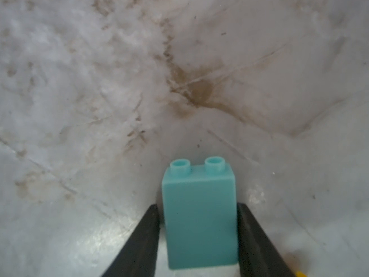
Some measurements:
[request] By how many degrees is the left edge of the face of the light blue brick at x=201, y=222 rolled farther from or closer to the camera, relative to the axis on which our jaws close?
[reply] closer by 1 deg
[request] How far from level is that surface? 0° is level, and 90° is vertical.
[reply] 2 deg
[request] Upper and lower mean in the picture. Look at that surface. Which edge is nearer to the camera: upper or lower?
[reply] upper
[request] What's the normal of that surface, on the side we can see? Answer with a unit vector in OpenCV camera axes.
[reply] [-0.05, 0.22, -0.97]
